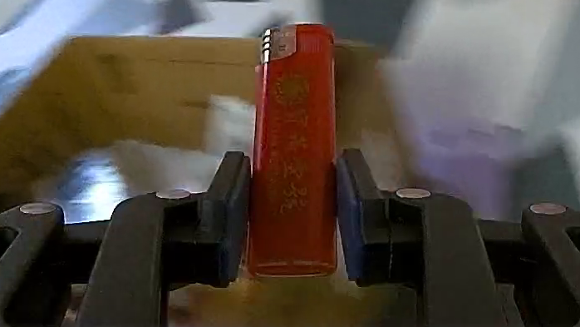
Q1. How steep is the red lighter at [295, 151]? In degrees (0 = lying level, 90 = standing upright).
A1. 17°

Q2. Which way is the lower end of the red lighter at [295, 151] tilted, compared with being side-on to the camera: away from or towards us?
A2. towards us

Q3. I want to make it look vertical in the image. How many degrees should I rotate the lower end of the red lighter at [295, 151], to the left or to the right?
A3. turn it 4° to the right

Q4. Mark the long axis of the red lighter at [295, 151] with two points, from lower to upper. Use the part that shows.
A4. [285, 278] and [304, 24]

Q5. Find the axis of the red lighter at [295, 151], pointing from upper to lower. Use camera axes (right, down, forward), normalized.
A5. [-0.07, 0.91, -0.42]

